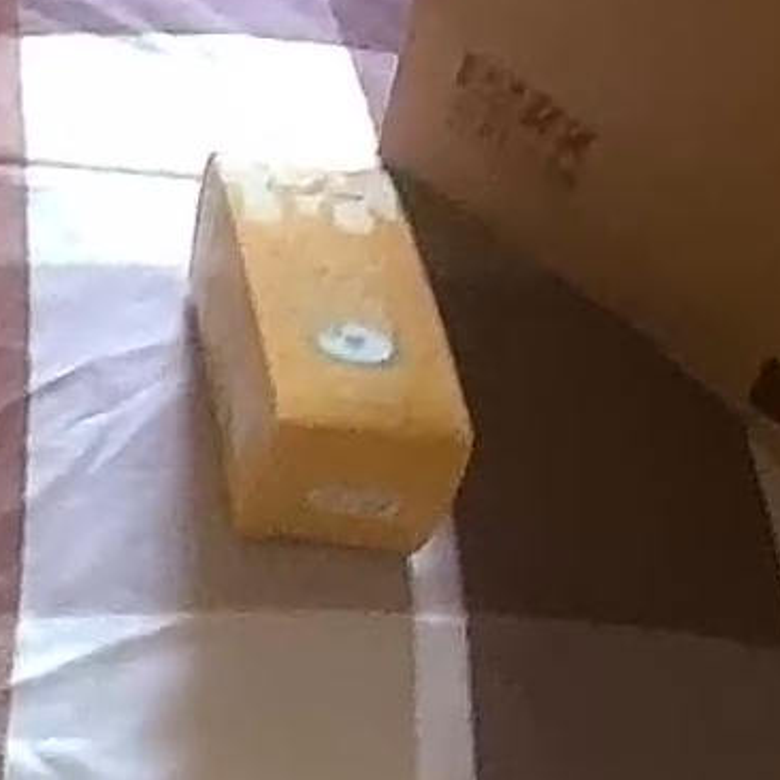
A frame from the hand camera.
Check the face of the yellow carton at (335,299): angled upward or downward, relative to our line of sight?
up
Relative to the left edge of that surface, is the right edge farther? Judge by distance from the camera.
yes
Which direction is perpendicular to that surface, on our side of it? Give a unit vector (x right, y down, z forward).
[0.30, -0.61, -0.73]
